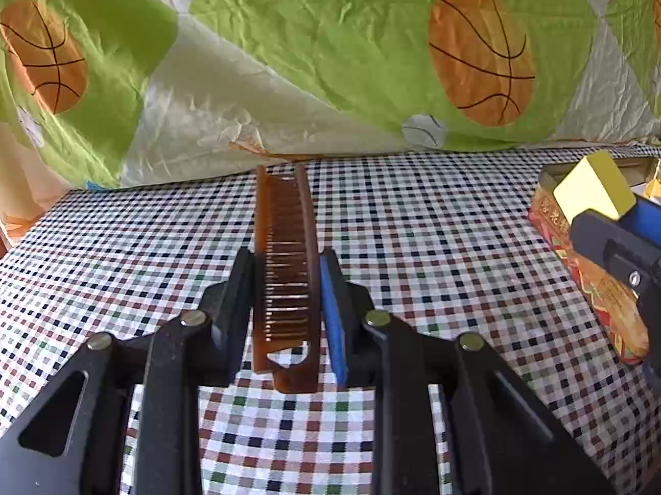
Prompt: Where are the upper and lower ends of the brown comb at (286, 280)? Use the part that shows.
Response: (286, 166) and (285, 393)

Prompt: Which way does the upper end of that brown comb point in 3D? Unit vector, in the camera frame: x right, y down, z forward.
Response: [-0.07, -0.91, 0.40]

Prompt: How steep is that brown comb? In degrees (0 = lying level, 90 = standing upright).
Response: 25°

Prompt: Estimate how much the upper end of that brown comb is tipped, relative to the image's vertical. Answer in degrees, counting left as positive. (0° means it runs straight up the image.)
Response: 0

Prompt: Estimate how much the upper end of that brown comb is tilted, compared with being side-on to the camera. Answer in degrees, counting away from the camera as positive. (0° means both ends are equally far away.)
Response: 21

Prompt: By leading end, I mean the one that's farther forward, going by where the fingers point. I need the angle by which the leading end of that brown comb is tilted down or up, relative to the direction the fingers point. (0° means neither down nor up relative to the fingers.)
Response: up by 38°

